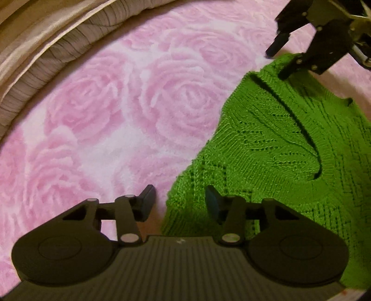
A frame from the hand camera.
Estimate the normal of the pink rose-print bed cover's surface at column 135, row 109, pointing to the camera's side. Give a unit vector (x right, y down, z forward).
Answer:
x=0.10, y=-0.28, z=-0.95
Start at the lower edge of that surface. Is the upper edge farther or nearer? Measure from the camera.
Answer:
farther
